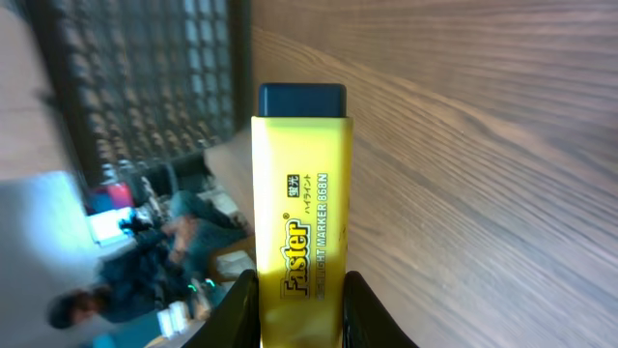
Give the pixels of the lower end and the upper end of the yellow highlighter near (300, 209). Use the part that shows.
(302, 347) and (298, 83)

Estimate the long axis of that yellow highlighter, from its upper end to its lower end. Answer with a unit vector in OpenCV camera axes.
(0.01, 0.99, 0.17)

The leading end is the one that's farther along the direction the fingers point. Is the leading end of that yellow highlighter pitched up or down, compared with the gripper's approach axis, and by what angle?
Up by 75 deg.

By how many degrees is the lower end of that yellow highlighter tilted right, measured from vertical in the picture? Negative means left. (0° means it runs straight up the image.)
1

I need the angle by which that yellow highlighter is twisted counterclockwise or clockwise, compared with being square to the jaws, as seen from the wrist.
Counterclockwise by 1 deg.

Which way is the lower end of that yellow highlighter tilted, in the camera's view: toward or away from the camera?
Away from the camera.

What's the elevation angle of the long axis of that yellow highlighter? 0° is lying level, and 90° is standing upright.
8 deg.

